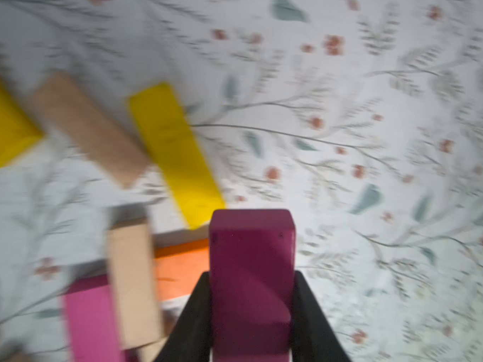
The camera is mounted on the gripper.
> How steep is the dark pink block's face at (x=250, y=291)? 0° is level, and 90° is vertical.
13°
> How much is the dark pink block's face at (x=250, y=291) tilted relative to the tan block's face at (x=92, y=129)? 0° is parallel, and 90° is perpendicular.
12°
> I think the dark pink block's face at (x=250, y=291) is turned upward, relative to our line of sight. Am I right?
nope
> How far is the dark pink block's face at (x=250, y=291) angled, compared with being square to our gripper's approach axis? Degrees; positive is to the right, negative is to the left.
1
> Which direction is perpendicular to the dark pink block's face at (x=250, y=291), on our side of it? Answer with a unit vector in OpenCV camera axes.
[-0.01, 0.25, -0.97]
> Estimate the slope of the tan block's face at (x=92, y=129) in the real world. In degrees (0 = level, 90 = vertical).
1°
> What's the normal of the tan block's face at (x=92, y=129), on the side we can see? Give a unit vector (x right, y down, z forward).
[0.17, 0.17, -0.97]
